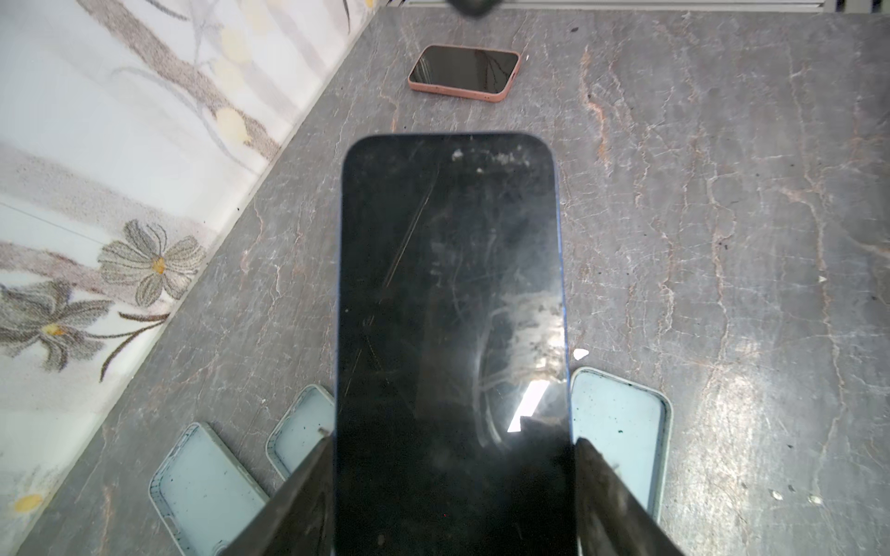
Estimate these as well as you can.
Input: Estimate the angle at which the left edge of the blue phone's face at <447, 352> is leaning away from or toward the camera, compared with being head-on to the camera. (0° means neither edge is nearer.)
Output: 2° away from the camera
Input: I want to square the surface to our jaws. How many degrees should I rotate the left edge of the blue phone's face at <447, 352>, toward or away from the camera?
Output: turn it 1° toward the camera
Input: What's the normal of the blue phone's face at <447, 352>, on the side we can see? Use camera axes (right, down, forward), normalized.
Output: x=-0.04, y=-0.16, z=-0.99
